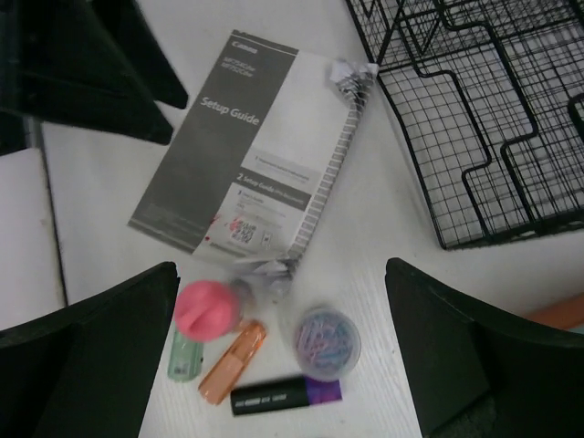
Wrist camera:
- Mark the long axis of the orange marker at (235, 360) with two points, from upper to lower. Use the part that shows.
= (261, 323) and (207, 400)
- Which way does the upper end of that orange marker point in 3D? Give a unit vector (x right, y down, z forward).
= x=0.57, y=-0.79, z=0.22
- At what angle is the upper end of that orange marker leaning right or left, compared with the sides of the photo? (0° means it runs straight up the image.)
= right by 35 degrees
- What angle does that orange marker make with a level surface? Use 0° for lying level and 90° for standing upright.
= 4 degrees
